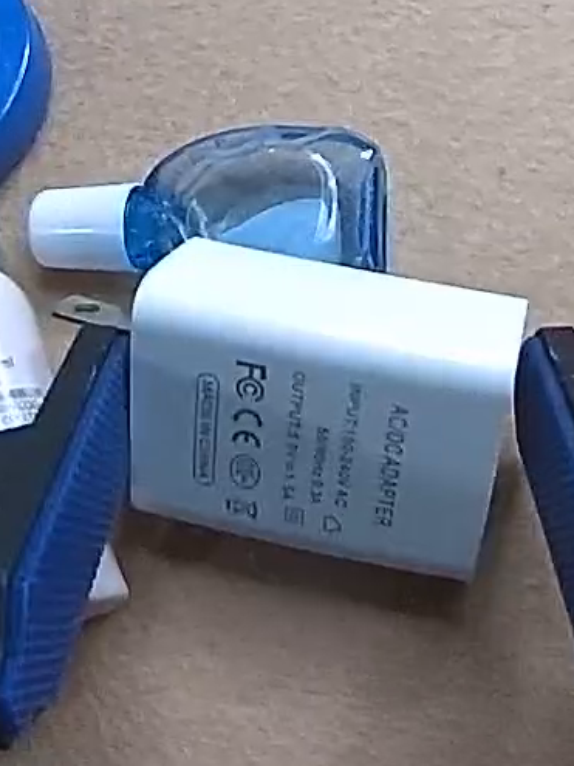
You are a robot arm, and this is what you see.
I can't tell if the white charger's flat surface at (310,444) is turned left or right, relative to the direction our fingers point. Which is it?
left
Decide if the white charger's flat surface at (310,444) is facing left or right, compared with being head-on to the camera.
left
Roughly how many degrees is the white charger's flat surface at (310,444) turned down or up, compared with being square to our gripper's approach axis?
up by 5°
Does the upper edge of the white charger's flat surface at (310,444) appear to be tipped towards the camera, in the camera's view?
yes
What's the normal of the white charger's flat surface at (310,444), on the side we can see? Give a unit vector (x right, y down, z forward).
[-0.26, 0.43, -0.86]
